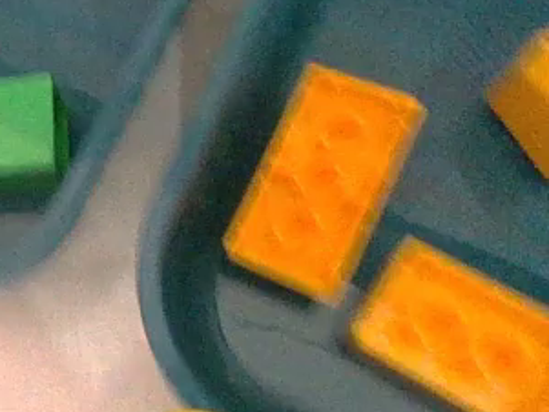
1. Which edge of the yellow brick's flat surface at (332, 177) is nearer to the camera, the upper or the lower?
the lower edge
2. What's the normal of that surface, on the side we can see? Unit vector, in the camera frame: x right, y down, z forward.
x=0.11, y=-0.24, z=-0.96
